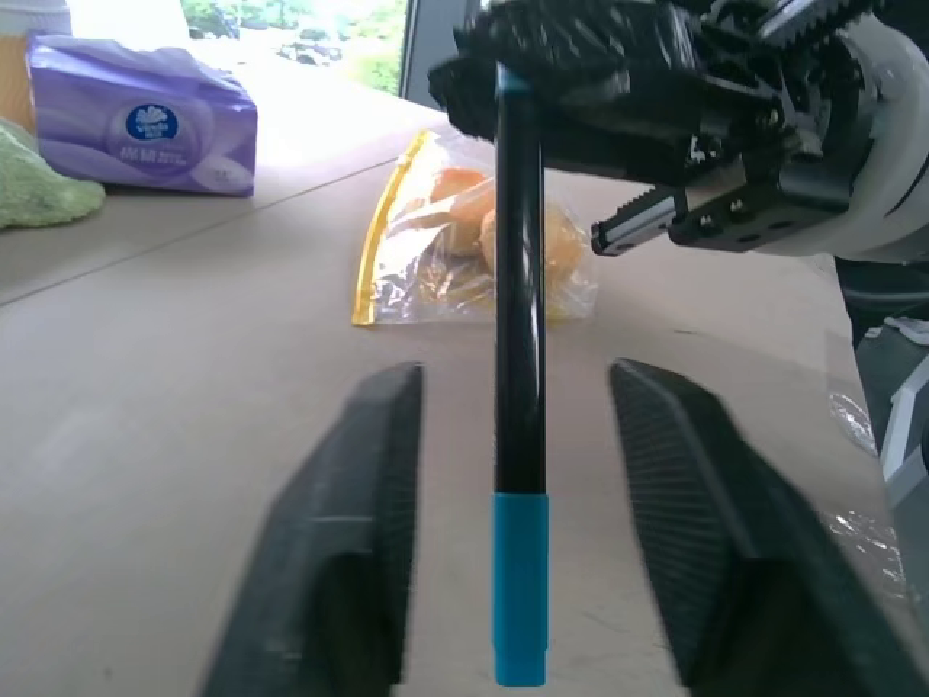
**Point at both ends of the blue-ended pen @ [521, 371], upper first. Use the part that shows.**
[518, 66] and [522, 686]

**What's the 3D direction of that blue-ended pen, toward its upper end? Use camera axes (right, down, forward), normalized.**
(0.01, -0.98, 0.19)

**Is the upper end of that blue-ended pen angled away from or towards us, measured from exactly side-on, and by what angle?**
away from us by 11 degrees

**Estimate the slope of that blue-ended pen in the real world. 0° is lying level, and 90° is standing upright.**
43 degrees

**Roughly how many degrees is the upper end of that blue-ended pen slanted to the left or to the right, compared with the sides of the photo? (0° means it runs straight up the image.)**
0 degrees

